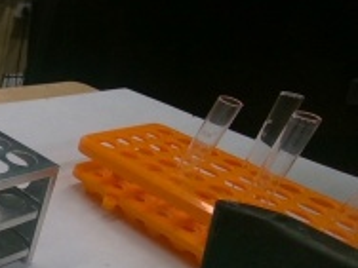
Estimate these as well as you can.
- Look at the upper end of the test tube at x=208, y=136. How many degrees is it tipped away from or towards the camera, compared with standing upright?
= towards by 6°
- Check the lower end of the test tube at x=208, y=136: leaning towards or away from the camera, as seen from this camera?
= away
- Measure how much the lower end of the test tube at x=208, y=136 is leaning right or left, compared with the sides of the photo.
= left by 33°
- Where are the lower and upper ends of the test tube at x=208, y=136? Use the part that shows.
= x=184, y=171 and x=233, y=98
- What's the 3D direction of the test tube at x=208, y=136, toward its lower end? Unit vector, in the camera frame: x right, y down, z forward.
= [-0.42, 0.82, 0.39]
